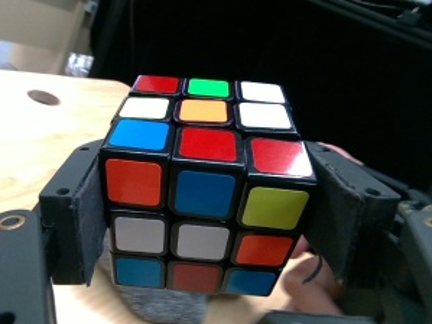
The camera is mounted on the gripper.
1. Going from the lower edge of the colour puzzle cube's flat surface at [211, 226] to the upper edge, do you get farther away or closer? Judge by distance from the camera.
closer
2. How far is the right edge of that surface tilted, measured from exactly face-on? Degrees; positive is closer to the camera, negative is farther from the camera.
3
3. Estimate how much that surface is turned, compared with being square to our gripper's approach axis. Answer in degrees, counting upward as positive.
-8
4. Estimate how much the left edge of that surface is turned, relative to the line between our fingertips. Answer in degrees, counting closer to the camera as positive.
-9
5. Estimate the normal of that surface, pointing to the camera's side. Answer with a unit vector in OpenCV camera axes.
(-0.02, 0.45, -0.89)
